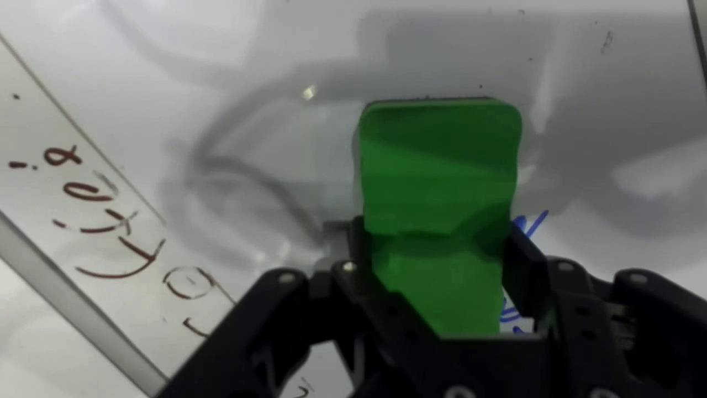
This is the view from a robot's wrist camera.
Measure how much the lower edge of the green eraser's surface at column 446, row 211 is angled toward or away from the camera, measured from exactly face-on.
Away from the camera by 21°
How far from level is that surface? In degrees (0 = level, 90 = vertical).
3°
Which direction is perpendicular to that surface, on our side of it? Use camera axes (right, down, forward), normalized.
(0.01, 0.32, -0.95)
